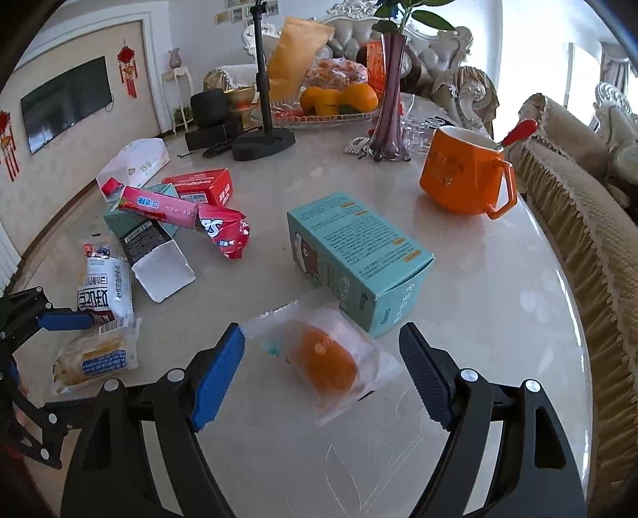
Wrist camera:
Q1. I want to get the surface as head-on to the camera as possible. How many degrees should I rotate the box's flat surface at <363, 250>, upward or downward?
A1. Turn it downward by 46 deg.

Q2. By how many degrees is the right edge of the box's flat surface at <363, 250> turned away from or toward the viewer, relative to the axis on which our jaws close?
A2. Toward the viewer by 1 deg.

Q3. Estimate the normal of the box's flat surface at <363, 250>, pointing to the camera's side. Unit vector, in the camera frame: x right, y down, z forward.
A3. (-0.03, -0.69, -0.72)

